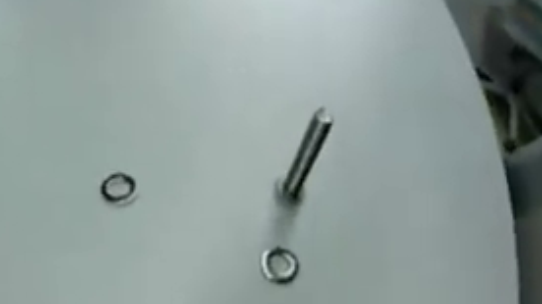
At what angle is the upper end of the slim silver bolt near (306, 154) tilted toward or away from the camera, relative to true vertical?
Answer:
1 deg toward.
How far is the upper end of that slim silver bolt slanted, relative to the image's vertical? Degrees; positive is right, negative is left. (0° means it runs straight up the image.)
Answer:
24
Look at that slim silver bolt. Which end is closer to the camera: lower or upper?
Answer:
Upper.
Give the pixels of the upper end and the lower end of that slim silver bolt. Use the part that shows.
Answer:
(326, 109) and (286, 199)
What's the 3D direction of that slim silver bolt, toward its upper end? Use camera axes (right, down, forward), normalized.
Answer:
[0.25, -0.64, -0.72]
